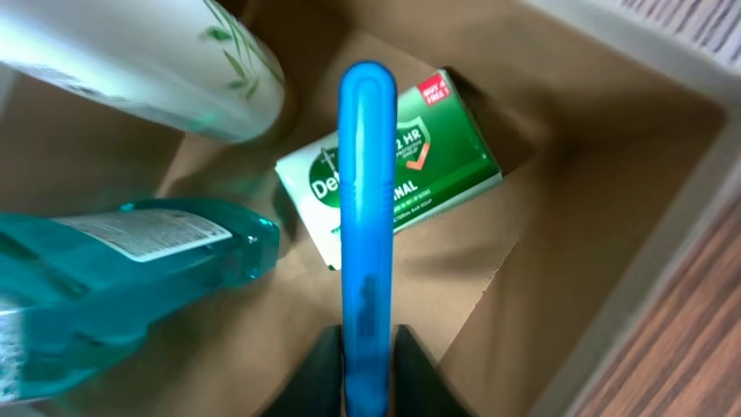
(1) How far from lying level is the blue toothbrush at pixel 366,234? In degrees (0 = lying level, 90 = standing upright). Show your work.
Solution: Ends: upper 366,61; lower 366,416
Axis, lower to upper (right, down, forward): x=0.00, y=-0.96, z=-0.28
Up: x=-0.13, y=0.08, z=-0.99
Result: 11°
